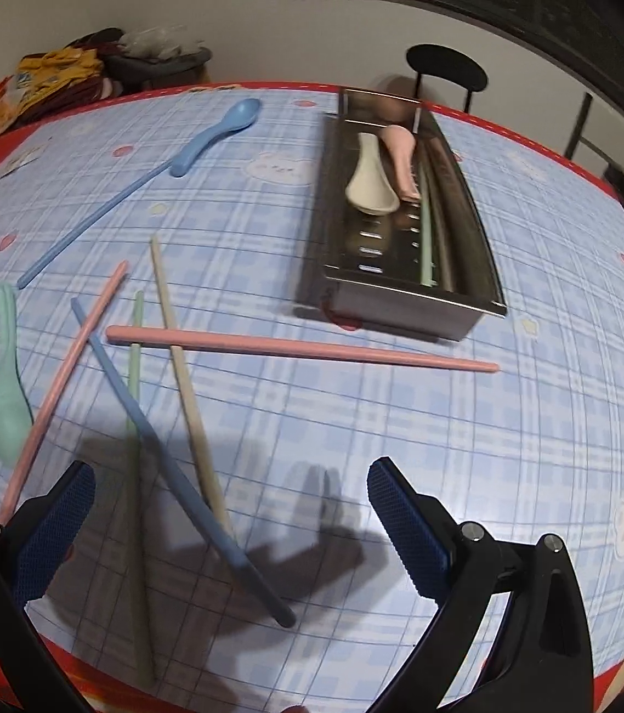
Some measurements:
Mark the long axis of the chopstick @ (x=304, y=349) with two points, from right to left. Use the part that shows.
(x=499, y=369) and (x=105, y=334)

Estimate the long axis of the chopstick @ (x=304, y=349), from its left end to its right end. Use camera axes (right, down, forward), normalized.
(0.99, 0.09, 0.07)

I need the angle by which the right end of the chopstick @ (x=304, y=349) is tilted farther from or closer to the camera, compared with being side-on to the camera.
Farther from the camera by 3 deg

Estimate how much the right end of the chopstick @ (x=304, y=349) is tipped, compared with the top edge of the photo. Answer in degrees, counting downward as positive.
5

